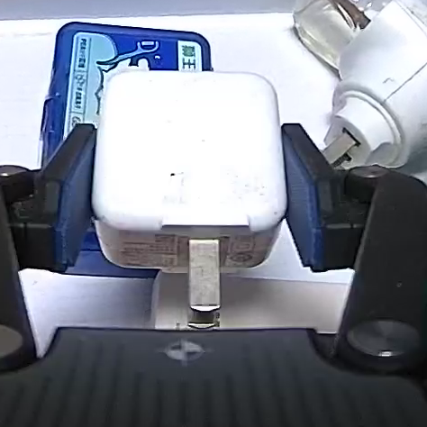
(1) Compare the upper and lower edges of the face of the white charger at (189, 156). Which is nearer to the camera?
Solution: Lower
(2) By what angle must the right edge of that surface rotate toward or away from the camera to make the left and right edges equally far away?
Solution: Turn it 1 degree away from the camera
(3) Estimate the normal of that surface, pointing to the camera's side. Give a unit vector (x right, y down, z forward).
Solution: [0.01, -0.51, -0.86]
